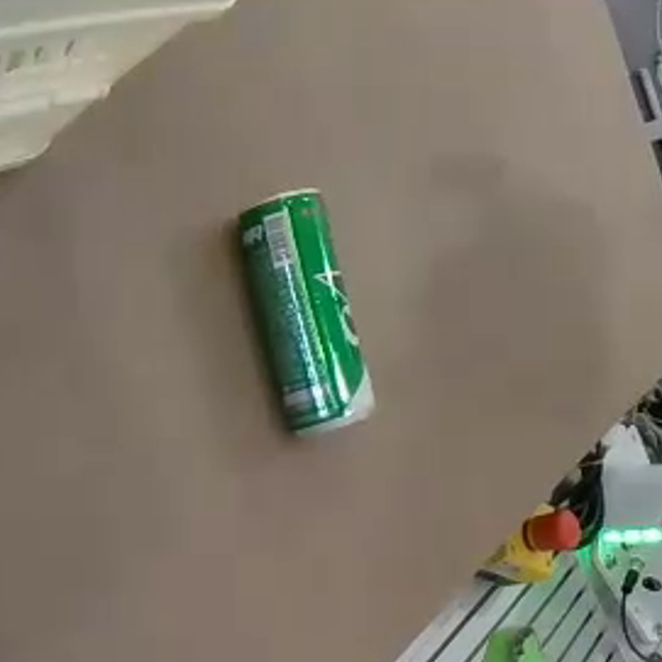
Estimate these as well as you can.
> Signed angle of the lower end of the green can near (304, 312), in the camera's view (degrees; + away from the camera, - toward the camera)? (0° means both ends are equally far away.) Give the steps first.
Ends: lower (338, 427); upper (274, 195)
Axis, upper to lower (right, down, forward): [0.29, 0.96, -0.03]
Result: -3
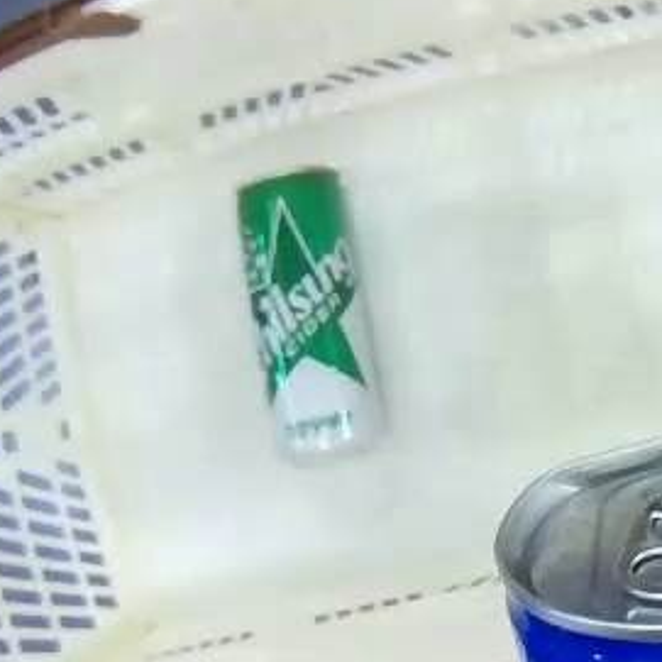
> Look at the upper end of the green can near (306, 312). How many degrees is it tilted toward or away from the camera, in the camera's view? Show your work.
Ends: upper (289, 171); lower (329, 453)
Axis, lower to upper (right, down, forward): [-0.16, -0.99, 0.06]
Result: Away by 5 degrees
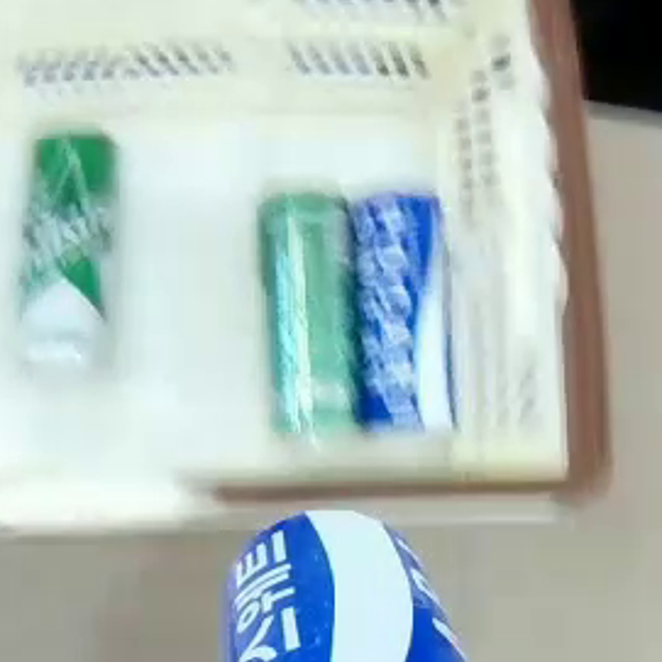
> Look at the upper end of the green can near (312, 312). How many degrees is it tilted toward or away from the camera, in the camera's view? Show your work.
Ends: upper (306, 191); lower (318, 433)
Axis, lower to upper (right, down, forward): [-0.05, -0.98, 0.21]
Result: Away by 14 degrees
